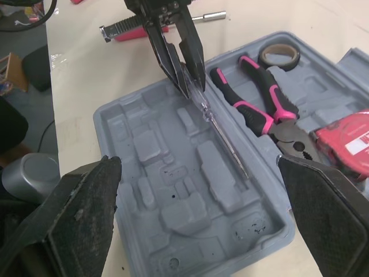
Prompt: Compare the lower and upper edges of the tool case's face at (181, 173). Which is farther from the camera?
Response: The upper edge.

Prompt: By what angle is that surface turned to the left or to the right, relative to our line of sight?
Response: 10 degrees to the left.

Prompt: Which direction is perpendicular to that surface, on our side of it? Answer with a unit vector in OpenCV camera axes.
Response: (-0.14, -0.56, -0.82)

